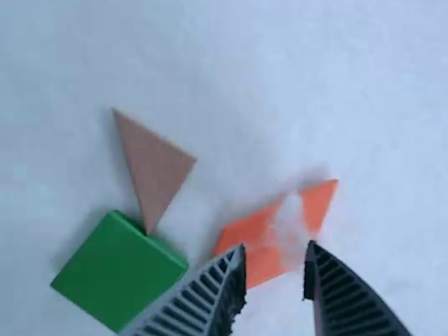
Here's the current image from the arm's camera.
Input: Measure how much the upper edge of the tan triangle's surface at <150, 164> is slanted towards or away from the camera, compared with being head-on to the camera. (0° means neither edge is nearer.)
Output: away by 1°
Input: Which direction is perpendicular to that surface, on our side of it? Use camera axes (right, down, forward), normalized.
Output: (0.04, 0.00, -1.00)
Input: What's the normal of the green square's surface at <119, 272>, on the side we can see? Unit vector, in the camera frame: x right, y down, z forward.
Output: (0.00, 0.00, -1.00)
